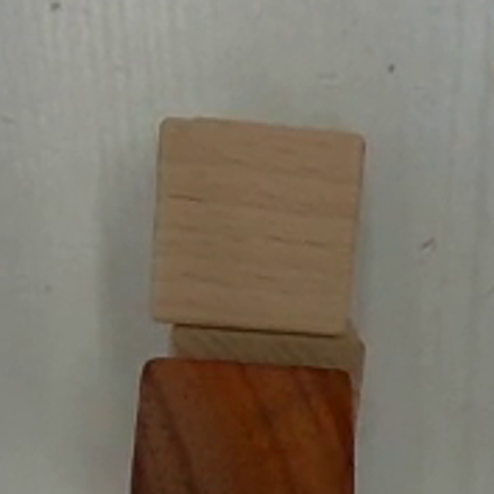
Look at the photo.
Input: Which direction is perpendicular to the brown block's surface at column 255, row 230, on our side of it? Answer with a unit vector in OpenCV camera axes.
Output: [-0.01, 0.00, -1.00]
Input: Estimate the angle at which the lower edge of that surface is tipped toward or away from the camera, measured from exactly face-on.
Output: toward by 1 degree
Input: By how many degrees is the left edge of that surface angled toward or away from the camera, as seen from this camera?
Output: 0 degrees
